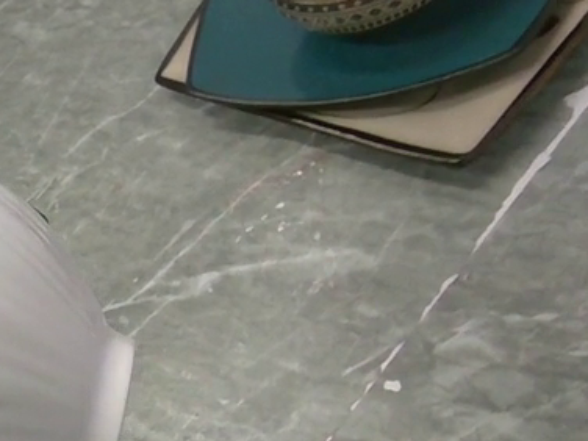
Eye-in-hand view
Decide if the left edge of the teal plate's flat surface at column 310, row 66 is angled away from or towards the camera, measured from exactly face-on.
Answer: away
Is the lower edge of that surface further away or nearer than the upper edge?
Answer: nearer
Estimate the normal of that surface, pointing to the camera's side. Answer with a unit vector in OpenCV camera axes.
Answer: x=-0.23, y=-0.50, z=-0.83
